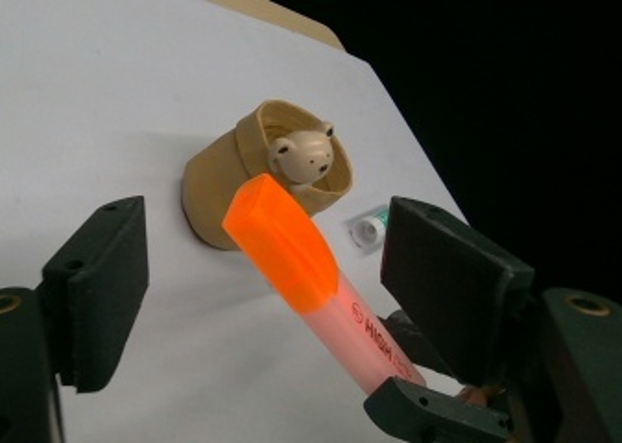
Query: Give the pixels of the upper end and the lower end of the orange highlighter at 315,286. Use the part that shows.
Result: 238,188 and 403,400
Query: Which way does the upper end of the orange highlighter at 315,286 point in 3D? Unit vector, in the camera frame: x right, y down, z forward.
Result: x=-0.51, y=-0.72, z=-0.47
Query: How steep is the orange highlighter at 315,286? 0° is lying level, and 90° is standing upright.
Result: 15°
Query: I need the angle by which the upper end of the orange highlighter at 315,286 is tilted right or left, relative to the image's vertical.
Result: 38° left
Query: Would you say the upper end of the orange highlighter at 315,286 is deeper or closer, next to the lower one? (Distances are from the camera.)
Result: closer
